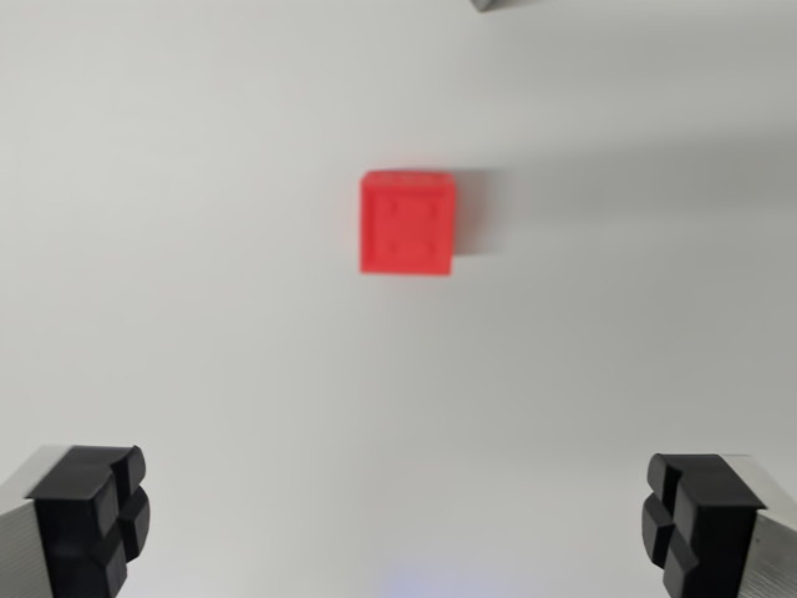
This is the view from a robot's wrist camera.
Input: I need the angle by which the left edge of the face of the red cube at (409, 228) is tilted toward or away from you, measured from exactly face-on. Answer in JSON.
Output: {"direction": "none", "degrees": 0}
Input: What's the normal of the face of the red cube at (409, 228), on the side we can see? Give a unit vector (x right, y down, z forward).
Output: (-0.02, 0.25, -0.97)
